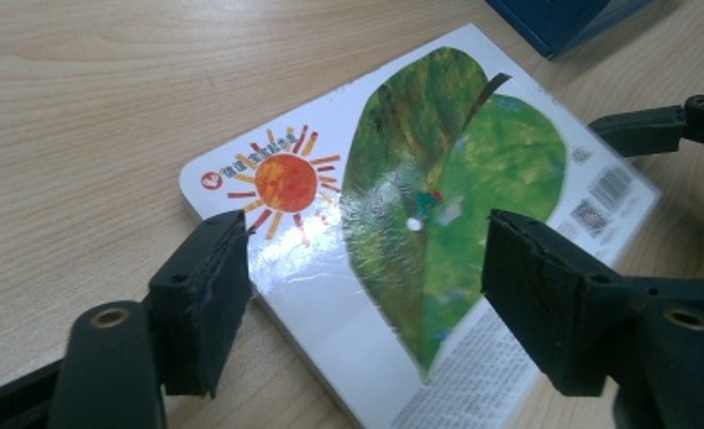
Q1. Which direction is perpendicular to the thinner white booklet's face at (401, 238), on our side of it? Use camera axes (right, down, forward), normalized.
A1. (0.30, -0.44, -0.85)

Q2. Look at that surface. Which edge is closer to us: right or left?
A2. Left

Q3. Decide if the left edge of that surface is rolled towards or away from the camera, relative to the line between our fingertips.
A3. Towards

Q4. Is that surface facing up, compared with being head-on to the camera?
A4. Yes

